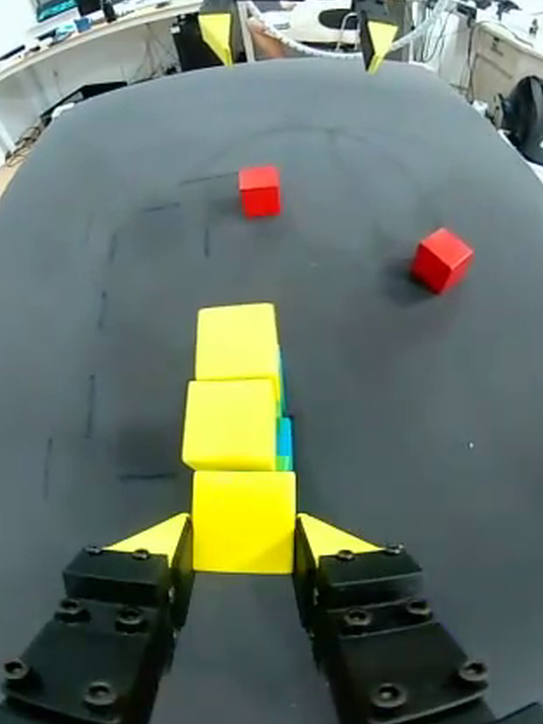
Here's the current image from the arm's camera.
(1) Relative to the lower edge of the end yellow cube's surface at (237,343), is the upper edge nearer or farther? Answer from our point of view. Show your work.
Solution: Normal (right, down, forward): [-0.04, -0.42, -0.91]
Result: Farther.
